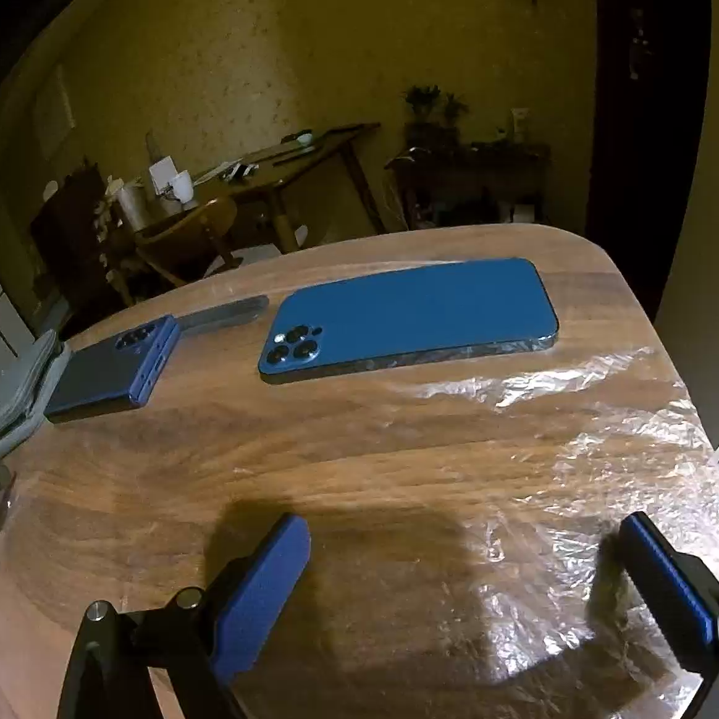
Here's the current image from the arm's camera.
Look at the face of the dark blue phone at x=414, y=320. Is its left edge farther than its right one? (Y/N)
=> Y
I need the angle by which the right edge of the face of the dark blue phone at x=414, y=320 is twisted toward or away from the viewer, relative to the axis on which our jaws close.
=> 4° toward the viewer
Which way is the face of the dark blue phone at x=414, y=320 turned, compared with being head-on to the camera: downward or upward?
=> upward
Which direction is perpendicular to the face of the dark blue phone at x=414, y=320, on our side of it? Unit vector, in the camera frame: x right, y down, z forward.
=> [-0.28, -0.69, -0.67]
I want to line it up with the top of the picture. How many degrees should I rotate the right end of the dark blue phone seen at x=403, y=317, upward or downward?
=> turn it 10° downward
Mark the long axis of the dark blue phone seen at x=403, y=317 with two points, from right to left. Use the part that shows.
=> x=554, y=296 and x=255, y=350
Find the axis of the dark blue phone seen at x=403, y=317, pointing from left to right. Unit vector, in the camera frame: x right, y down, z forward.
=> [0.96, -0.18, -0.21]
